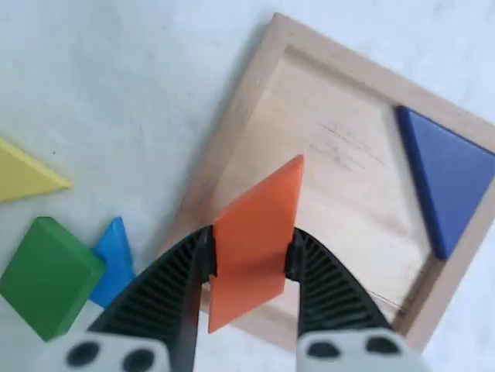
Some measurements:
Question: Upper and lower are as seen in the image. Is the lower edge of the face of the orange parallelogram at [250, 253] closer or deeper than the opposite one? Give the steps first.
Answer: Normal (right, down, forward): (0.03, 0.44, -0.90)
Result: deeper

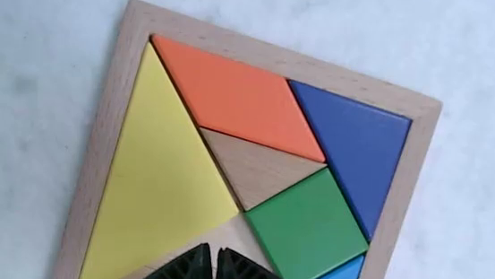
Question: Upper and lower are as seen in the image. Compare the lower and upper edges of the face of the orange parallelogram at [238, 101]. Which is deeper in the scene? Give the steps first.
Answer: Normal (right, down, forward): (0.08, -0.11, -0.99)
Result: upper

